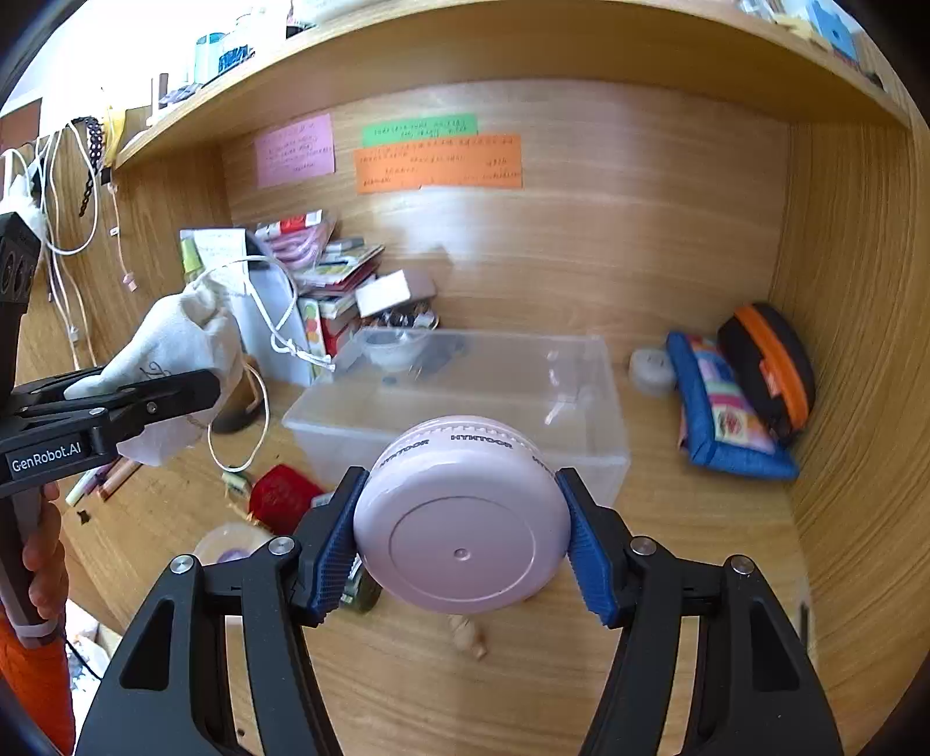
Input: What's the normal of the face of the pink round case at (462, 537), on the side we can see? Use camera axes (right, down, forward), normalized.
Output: x=0.01, y=0.19, z=-0.98
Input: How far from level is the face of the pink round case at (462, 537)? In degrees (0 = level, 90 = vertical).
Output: 67 degrees.
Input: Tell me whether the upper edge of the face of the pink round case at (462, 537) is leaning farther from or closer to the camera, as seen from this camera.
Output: Closer to the camera.
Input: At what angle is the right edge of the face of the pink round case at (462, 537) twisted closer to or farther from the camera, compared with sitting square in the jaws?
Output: Closer to the camera by 1 degree.
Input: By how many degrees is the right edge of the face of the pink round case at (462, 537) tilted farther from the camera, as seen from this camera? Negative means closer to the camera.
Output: 0
